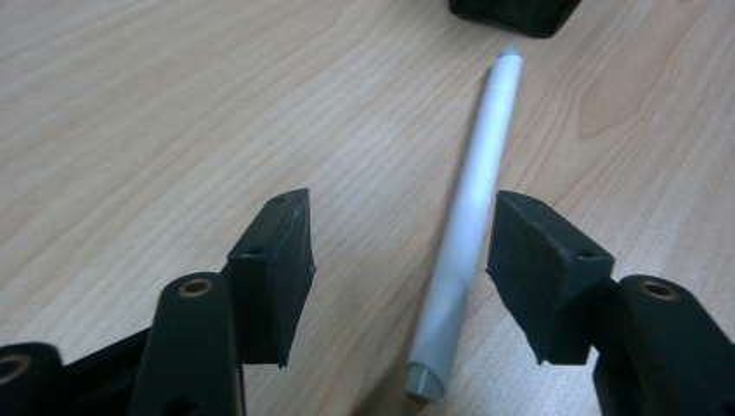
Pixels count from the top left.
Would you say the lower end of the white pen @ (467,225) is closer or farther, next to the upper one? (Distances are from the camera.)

closer

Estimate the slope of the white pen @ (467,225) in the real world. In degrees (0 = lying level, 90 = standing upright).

0°

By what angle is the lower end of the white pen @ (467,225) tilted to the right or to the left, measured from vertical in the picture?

left by 14°

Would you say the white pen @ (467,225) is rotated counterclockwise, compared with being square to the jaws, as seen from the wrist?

no

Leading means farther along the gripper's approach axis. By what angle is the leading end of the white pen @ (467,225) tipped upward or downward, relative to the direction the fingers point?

up by 44°

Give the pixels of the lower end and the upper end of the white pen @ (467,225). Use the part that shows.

(423,397) and (510,50)

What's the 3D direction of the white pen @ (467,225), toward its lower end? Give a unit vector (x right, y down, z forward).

x=-0.33, y=0.83, z=-0.45

